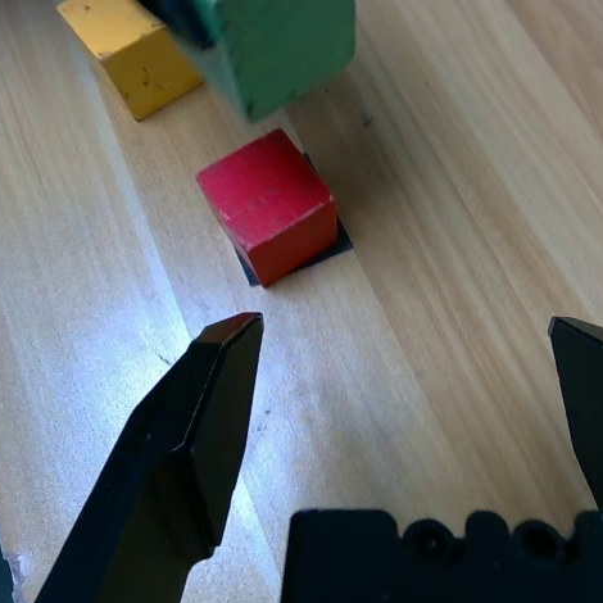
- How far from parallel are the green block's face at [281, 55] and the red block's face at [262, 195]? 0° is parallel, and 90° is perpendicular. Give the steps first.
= Normal (right, down, forward): (0.57, 0.65, -0.50)
Other normal: (-0.09, -0.36, -0.93)
Result: 79 deg.
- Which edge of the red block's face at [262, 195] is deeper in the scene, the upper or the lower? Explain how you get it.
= Normal (right, down, forward): (-0.09, -0.36, -0.93)
Result: Upper.
